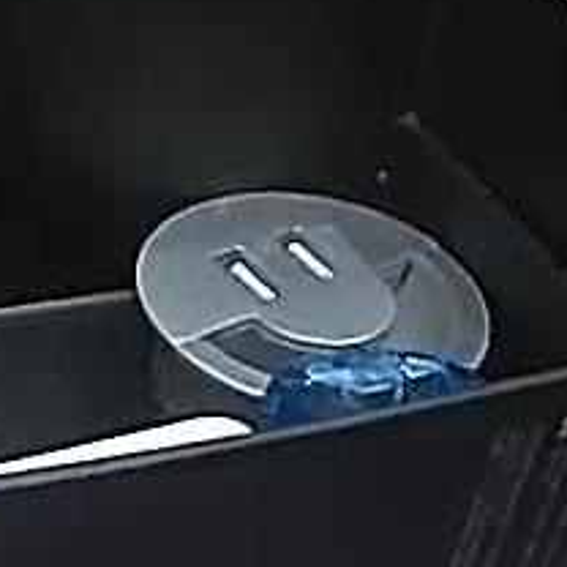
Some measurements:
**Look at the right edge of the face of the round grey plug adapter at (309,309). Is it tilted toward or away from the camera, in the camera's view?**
Away from the camera

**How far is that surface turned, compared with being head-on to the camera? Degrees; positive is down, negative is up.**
-53

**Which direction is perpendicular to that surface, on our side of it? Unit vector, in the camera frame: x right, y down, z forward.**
[0.18, -0.79, -0.58]

